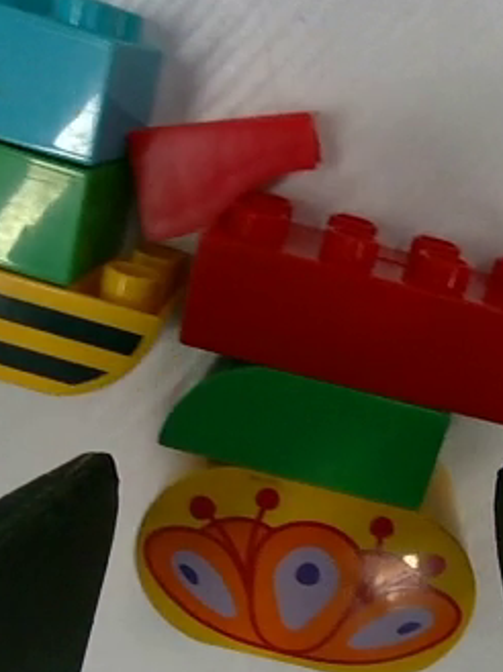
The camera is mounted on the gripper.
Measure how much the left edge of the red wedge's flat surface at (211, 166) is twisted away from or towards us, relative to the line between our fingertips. towards by 5 deg
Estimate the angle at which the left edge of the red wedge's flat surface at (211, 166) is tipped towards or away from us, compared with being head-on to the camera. away by 3 deg
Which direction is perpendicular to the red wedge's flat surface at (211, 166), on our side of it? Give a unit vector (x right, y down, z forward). [0.00, 0.33, -0.94]
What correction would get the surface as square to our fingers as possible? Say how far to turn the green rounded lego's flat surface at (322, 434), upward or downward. turn it down by 32 deg
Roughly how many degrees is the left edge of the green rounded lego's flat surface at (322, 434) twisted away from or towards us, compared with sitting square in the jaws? away by 3 deg
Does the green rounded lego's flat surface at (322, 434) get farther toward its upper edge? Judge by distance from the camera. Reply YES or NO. NO
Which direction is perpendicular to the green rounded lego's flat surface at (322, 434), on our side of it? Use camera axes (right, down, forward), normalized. [-0.14, 0.26, -0.95]
